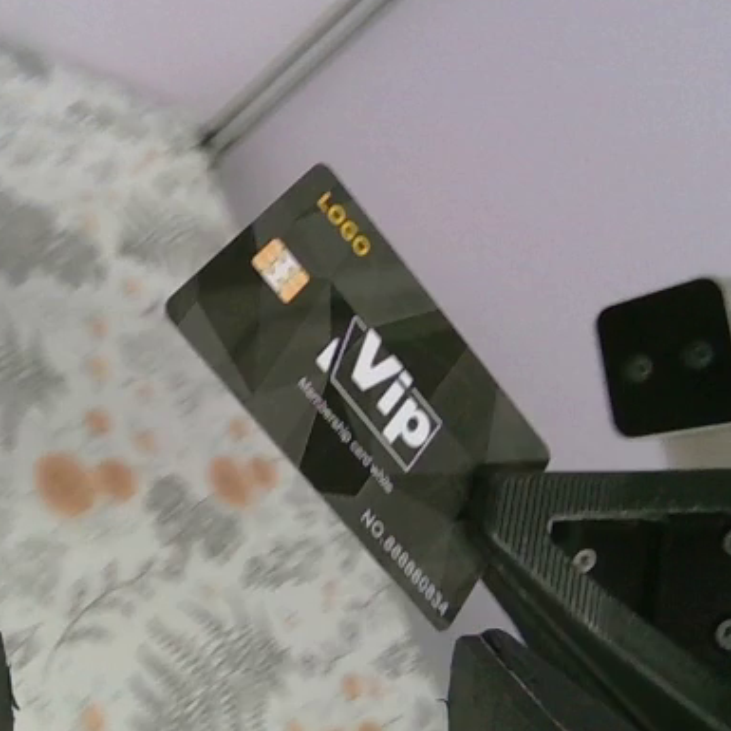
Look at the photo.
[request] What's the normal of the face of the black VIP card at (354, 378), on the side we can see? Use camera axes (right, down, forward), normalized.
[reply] (0.59, -0.19, -0.79)
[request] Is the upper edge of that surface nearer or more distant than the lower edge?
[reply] more distant
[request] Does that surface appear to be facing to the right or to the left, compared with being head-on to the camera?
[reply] to the right
